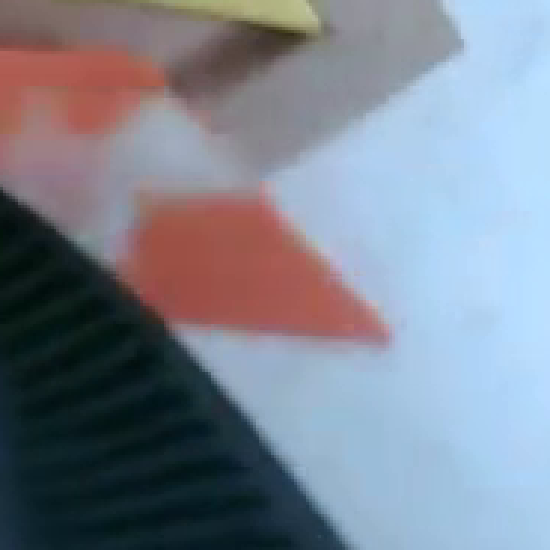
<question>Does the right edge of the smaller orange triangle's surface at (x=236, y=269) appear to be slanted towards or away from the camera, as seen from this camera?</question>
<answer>away from the camera</answer>
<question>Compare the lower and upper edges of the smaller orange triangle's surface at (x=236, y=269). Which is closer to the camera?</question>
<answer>the upper edge</answer>
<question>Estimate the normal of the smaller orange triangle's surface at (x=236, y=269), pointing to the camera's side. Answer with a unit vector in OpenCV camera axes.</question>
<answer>x=0.36, y=0.31, z=-0.88</answer>
